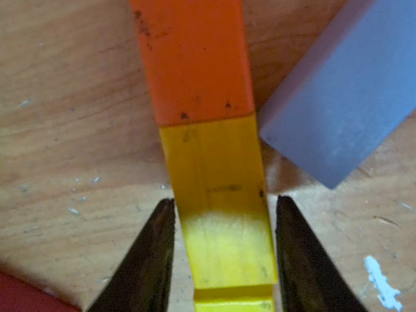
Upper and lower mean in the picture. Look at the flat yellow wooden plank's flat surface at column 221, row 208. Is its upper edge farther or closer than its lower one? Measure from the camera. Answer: closer
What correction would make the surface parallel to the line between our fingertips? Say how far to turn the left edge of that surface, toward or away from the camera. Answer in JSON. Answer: {"turn": "toward", "degrees": 2}
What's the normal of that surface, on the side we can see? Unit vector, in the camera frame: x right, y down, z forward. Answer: (-0.10, 0.55, -0.83)
